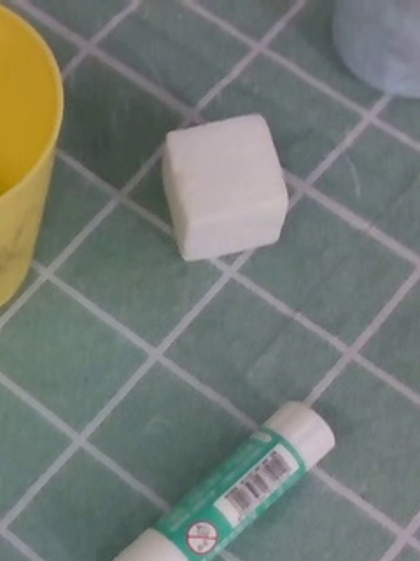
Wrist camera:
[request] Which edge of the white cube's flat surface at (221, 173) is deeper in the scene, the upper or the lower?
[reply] upper
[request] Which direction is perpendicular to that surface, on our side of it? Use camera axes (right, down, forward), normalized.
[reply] [0.11, -0.43, -0.90]
